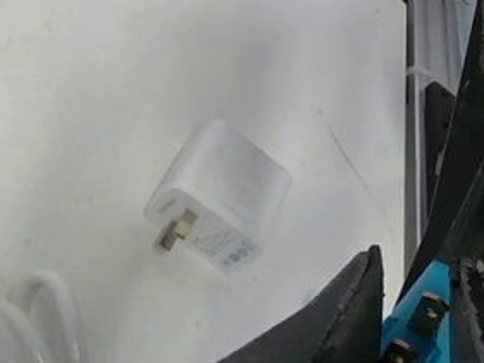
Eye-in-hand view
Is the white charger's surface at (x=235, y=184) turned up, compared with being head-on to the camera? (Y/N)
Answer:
Y
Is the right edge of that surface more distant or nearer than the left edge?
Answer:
more distant
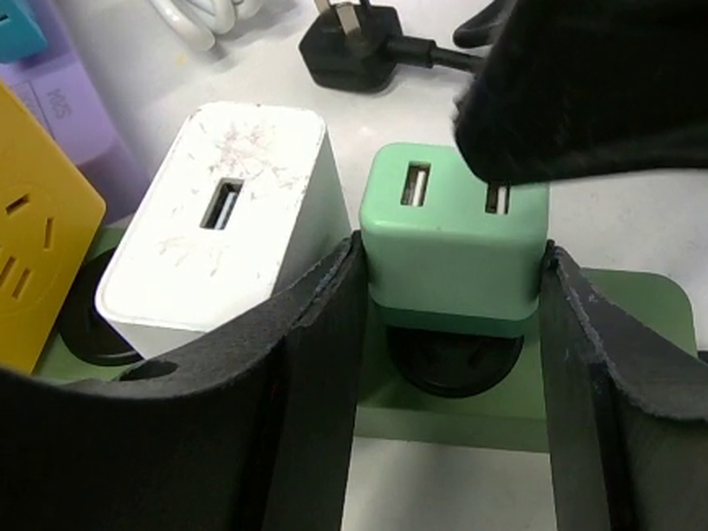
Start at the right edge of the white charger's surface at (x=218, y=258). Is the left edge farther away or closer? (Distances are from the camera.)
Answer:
farther away
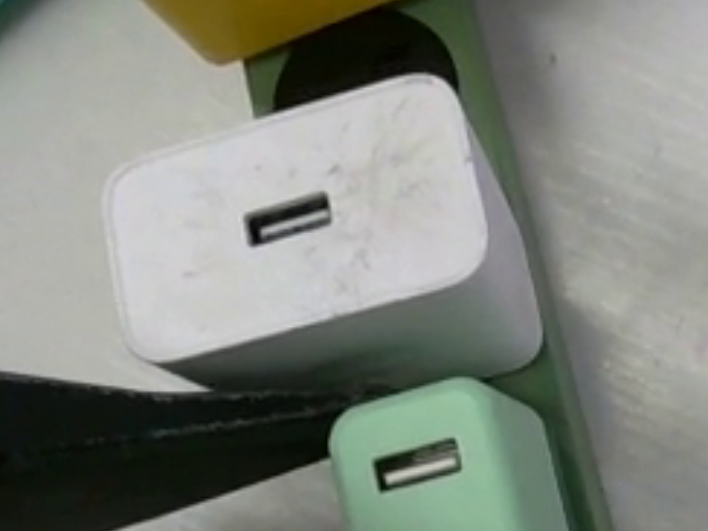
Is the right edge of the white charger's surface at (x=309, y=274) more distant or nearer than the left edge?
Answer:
nearer
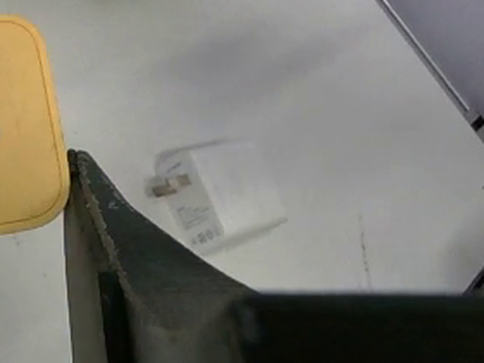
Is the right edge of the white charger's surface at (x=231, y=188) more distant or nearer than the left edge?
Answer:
more distant
